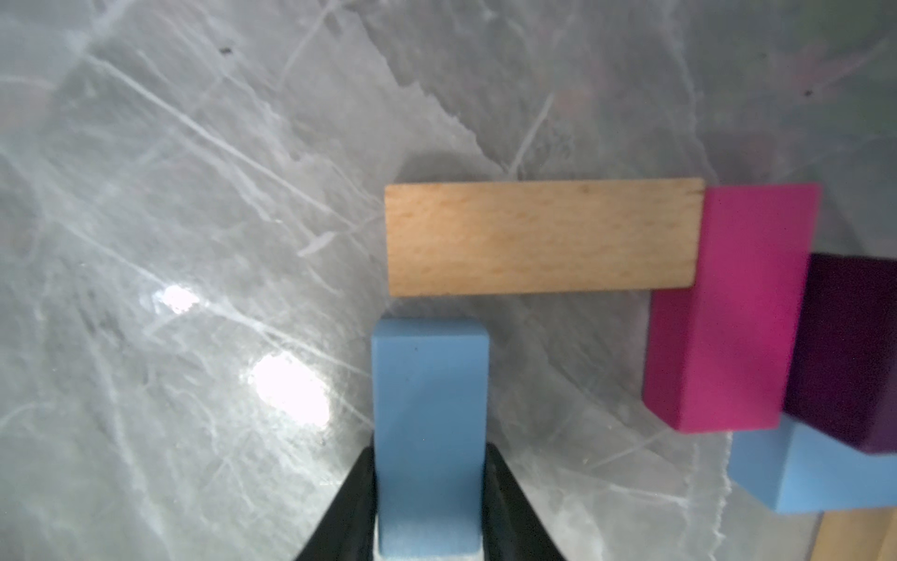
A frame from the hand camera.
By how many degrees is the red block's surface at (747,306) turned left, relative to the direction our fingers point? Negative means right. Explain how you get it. Normal (right, down, forward): x=0.07, y=0.19, z=-0.98
Fingers: x=-0.04, y=-0.45, z=0.89
Result: -2
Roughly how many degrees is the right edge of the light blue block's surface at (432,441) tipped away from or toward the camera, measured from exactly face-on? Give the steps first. Normal (right, down, forward): x=0.09, y=0.13, z=-0.99
Result: 3° away
